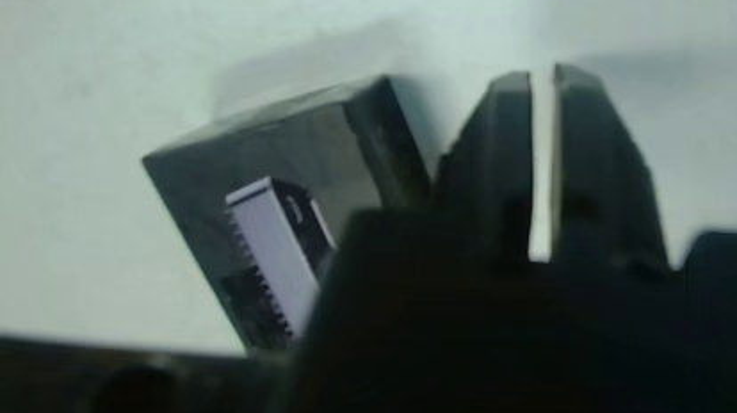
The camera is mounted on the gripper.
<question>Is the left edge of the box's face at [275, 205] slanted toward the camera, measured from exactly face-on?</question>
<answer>no</answer>
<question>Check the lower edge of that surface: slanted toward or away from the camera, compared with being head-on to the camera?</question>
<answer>away</answer>
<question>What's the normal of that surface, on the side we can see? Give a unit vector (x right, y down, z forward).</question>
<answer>[-0.32, 0.44, -0.84]</answer>
